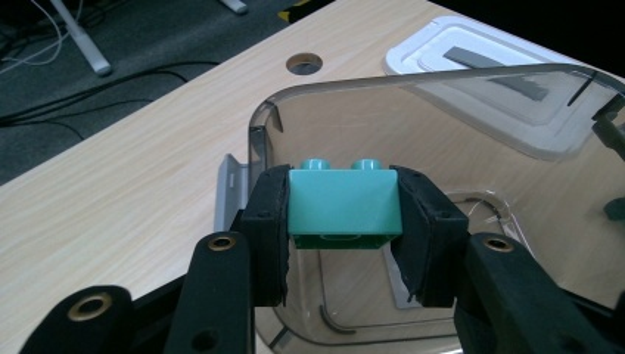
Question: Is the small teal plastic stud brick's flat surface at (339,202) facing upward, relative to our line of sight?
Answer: Yes.

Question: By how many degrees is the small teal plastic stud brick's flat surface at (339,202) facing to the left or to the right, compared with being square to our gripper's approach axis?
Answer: 0 degrees.

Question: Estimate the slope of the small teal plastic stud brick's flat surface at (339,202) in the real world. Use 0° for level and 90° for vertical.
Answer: 16 degrees.

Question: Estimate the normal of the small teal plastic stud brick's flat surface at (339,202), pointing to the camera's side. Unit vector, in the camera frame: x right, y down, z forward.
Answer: (-0.01, -0.32, -0.95)

